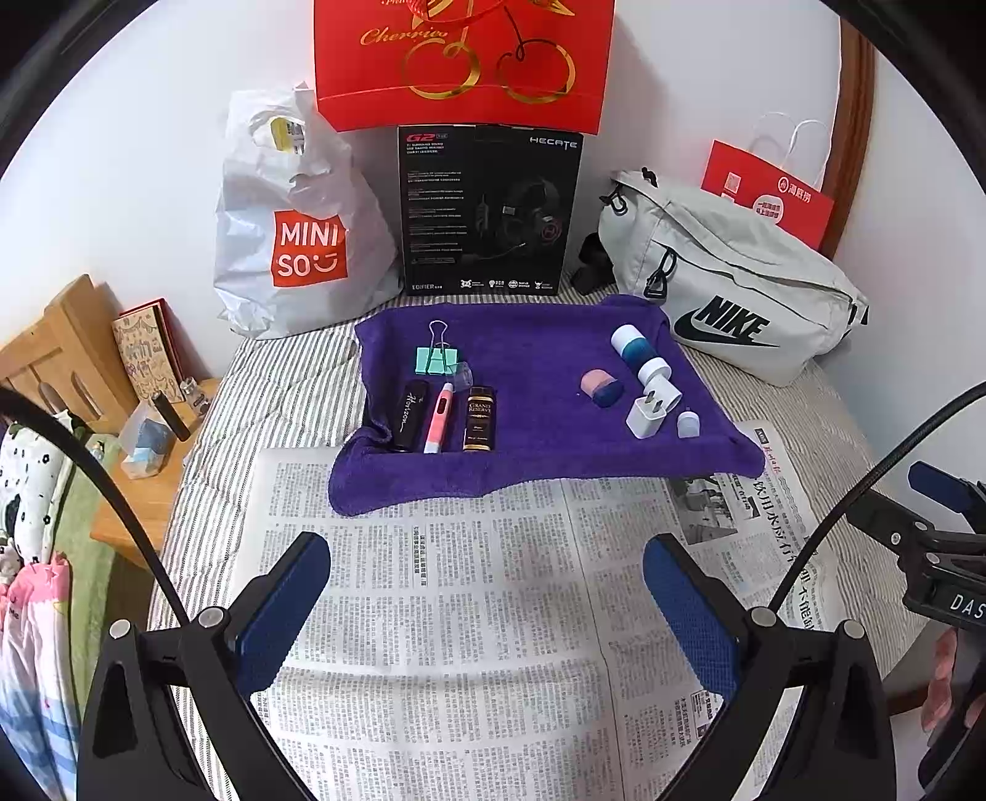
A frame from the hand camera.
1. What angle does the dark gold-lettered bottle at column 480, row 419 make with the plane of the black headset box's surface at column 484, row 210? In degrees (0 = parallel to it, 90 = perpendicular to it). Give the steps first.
Ends: lower column 478, row 452; upper column 482, row 386
Axis, upper to lower (right, down, forward): [-0.03, 0.73, -0.68]
Other normal: [0.10, 0.73, -0.68]
Result: 82 degrees
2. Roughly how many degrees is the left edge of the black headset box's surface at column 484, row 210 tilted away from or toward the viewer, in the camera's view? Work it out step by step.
Normal (right, down, forward): [0.10, 0.73, -0.68]
Result: 5 degrees toward
